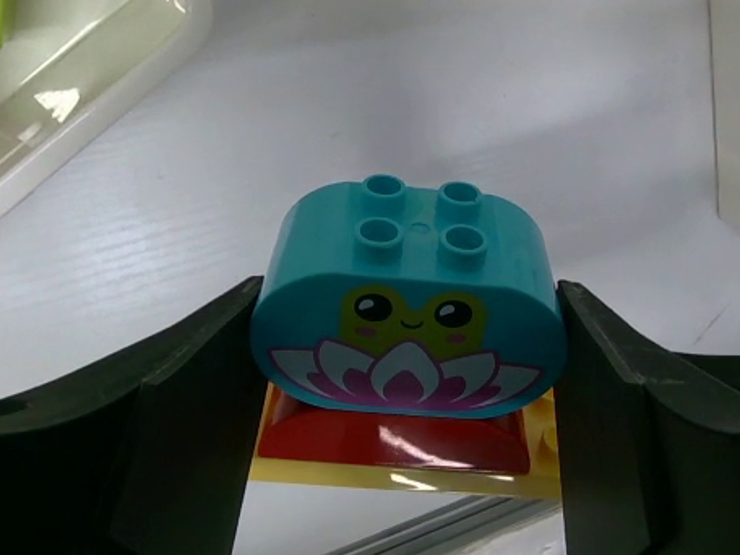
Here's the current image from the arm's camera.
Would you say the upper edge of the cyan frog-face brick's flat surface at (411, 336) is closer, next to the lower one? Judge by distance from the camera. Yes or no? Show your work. Normal (right, down, forward): x=-0.07, y=0.59, z=-0.81
Result: Yes.
